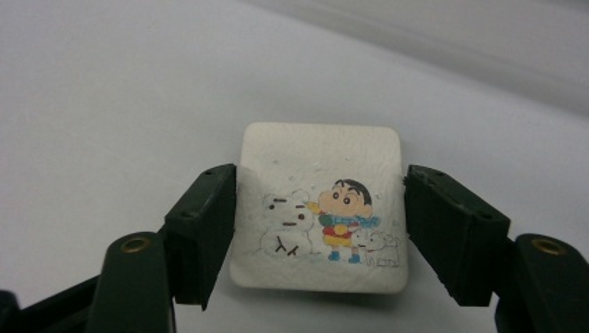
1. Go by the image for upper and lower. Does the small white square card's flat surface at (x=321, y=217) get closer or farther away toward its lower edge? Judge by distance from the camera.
closer
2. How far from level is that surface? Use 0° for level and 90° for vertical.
1 degree
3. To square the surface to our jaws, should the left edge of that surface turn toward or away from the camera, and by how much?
turn it 3 degrees toward the camera
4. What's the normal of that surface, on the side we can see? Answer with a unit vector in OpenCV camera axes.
x=-0.05, y=-0.32, z=-0.95
